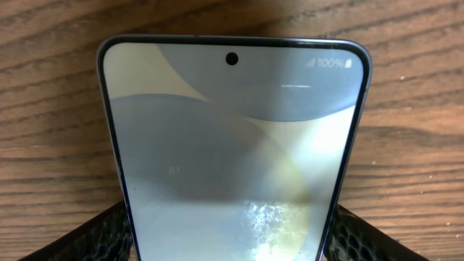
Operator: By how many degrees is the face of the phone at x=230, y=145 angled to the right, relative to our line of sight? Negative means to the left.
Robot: -1
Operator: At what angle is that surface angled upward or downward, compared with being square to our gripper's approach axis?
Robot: up by 3 degrees
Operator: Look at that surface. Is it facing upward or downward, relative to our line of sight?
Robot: down
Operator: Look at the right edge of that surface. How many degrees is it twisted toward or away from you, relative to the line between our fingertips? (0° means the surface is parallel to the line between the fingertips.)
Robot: toward by 1 degree
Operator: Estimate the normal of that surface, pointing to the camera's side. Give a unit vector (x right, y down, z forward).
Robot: (-0.02, 0.39, -0.92)
